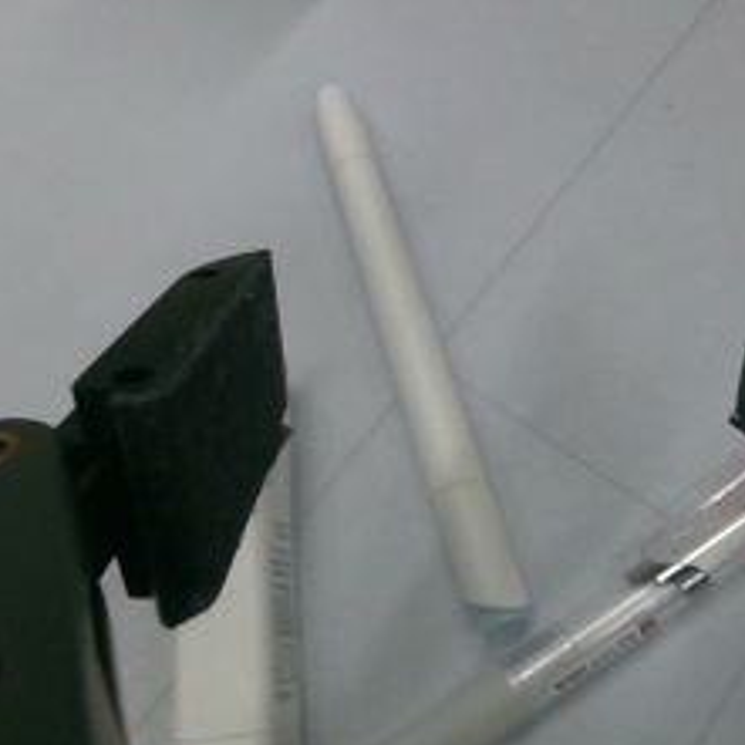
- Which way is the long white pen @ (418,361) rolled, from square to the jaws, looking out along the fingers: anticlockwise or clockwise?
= anticlockwise
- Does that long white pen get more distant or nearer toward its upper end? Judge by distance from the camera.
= more distant
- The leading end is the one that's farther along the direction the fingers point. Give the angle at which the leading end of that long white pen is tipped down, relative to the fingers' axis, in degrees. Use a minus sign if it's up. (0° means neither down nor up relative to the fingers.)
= -45
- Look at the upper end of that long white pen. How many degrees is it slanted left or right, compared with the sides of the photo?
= 18° left
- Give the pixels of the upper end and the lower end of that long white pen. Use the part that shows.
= (327,87) and (506,629)
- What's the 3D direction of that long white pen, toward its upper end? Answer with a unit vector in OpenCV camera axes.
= [-0.25, -0.85, 0.47]
